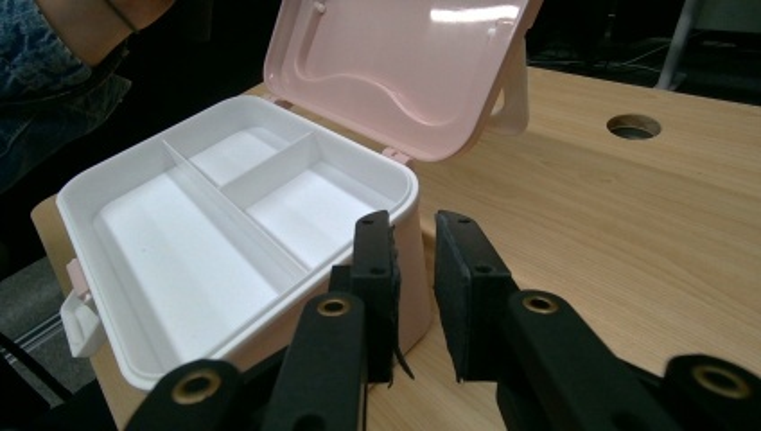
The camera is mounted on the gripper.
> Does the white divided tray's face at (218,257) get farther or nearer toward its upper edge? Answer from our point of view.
farther
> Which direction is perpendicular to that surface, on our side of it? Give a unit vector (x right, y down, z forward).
[-0.18, -0.72, -0.67]
